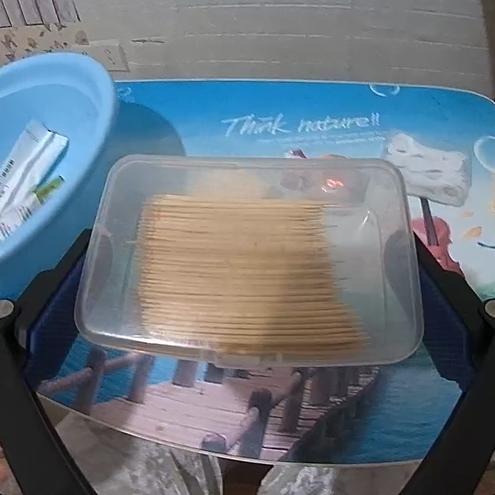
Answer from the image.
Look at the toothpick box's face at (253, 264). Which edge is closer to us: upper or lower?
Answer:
lower
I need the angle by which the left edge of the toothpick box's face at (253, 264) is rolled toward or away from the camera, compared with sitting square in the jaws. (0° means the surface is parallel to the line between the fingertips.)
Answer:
away by 4°
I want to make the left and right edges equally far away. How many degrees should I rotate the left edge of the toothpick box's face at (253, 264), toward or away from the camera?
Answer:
turn it toward the camera by 3°
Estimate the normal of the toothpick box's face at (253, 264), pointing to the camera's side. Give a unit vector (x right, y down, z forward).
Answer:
x=-0.06, y=-0.35, z=-0.93
